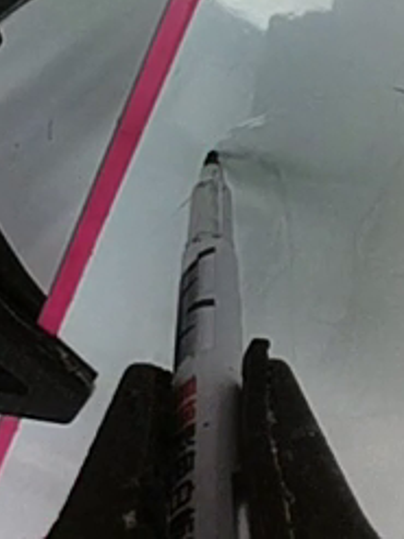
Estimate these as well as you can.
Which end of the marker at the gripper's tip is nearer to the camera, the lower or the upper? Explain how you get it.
Ends: lower [205, 538]; upper [211, 153]
Axis, upper to lower (right, down, forward): x=-0.02, y=0.53, z=-0.85
Result: lower
